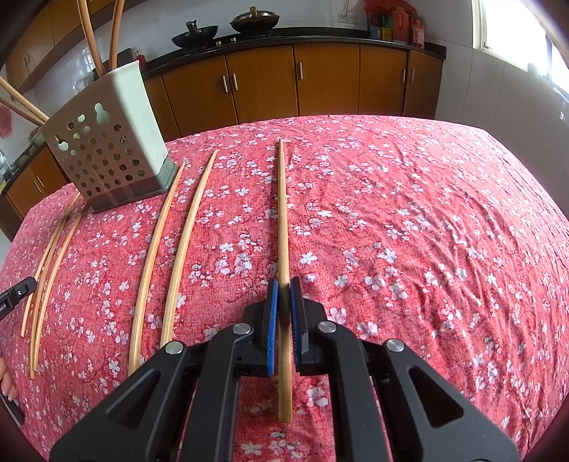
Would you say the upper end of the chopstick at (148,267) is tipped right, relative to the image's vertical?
yep
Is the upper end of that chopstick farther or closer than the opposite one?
farther
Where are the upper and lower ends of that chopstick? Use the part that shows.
(184,162) and (133,376)
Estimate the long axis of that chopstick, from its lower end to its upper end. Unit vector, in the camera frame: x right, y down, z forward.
x=-0.12, y=-0.75, z=0.65
